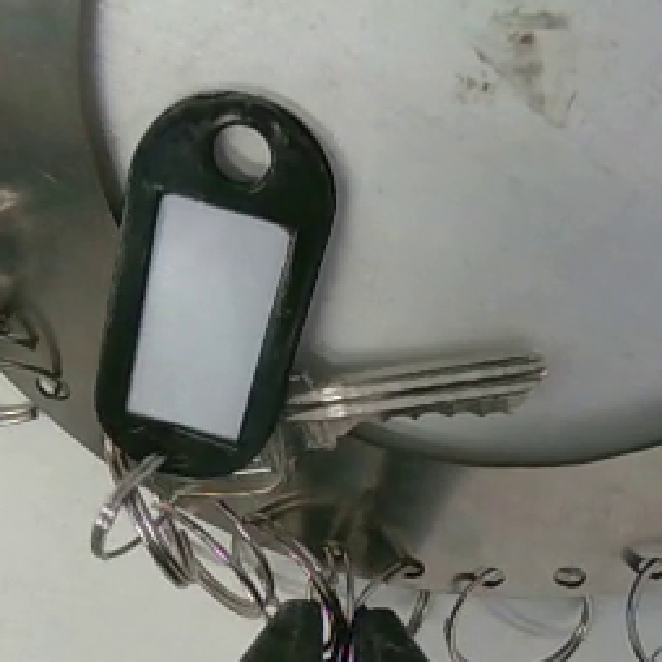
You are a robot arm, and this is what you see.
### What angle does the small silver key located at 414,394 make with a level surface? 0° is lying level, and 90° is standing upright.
4°.

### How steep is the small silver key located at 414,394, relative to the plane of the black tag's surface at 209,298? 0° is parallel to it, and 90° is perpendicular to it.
1°.

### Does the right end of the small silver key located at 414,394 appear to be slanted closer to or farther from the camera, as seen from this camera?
Closer.

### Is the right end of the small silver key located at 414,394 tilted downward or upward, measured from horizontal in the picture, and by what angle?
Up by 8°.

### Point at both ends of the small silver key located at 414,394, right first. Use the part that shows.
547,376 and 283,412

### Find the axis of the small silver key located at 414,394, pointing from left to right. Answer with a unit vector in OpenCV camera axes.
x=0.97, y=-0.15, z=-0.21

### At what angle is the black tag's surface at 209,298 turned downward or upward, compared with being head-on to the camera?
Down by 30°.

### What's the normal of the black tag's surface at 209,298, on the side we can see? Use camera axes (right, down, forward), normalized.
x=-0.08, y=0.51, z=-0.85

